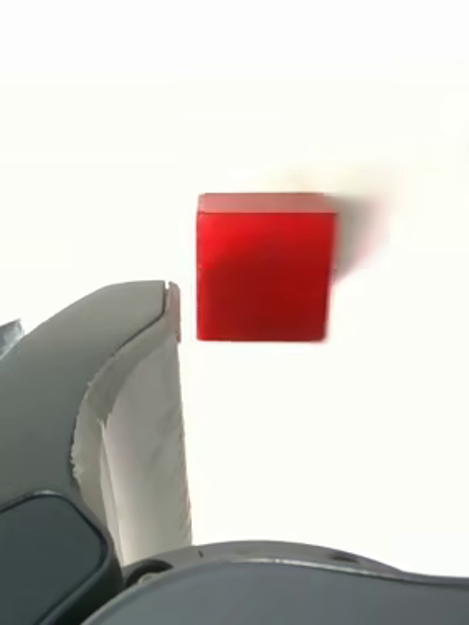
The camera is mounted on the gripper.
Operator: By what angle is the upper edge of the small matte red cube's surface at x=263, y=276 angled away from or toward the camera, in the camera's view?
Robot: Toward the camera by 14°
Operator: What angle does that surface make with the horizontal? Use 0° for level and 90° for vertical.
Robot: 1°
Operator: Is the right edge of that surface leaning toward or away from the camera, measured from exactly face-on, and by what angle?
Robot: Away from the camera by 4°
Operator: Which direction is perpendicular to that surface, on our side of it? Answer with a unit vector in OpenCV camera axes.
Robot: (0.02, 0.30, -0.95)
